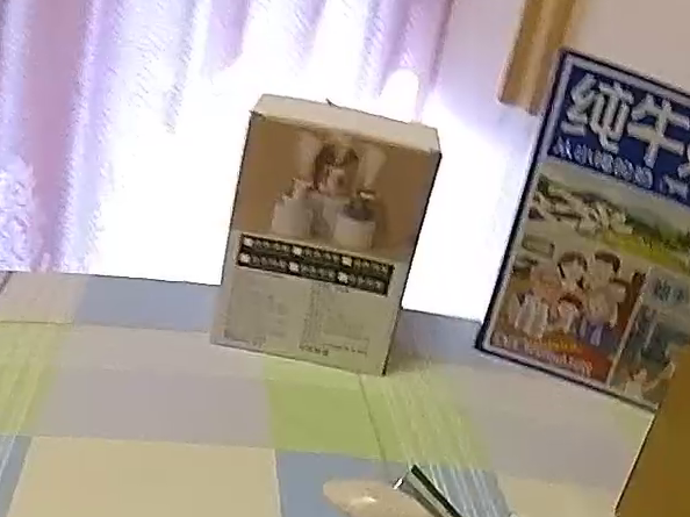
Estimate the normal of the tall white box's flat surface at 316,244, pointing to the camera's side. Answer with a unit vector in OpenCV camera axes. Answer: x=-0.02, y=0.28, z=-0.96
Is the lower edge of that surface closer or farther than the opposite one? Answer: Farther
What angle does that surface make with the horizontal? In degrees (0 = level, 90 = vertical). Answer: 90°
